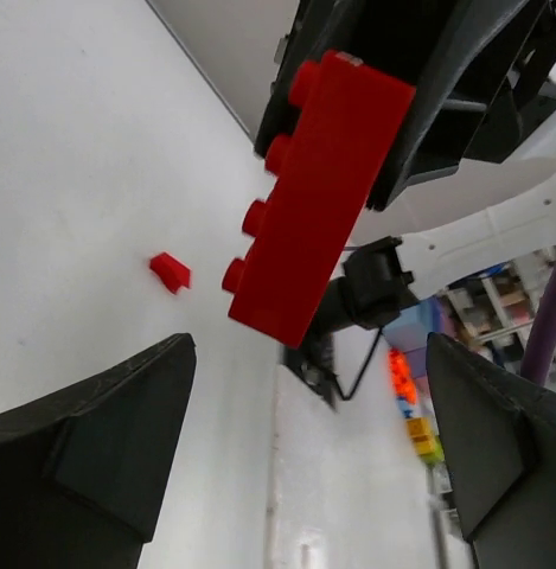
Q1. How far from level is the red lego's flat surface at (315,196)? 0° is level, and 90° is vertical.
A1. 83 degrees

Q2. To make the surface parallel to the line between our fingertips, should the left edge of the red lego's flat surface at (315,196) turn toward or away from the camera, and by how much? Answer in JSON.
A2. {"turn": "toward", "degrees": 5}

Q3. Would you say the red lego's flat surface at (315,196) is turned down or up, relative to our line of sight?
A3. down

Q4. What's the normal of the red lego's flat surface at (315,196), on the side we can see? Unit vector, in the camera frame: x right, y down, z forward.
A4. x=-0.17, y=0.37, z=-0.91

